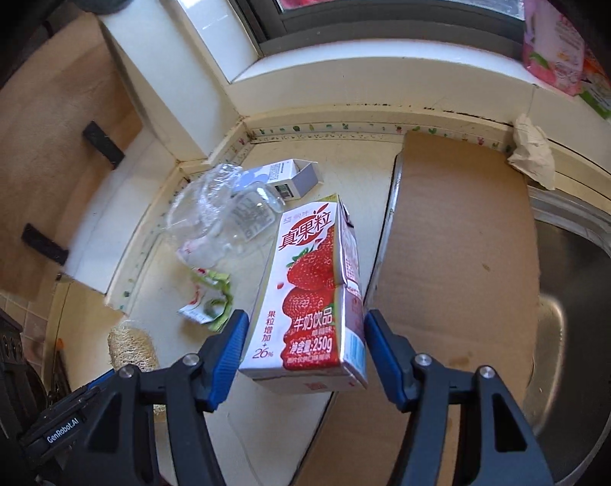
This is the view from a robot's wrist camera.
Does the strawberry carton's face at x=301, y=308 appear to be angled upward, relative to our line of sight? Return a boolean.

true

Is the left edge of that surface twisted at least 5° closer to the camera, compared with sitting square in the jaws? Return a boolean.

false

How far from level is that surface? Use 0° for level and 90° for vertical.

21°

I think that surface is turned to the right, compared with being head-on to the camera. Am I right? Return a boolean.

false

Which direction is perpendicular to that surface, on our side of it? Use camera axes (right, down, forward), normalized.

(-0.38, -0.73, -0.57)

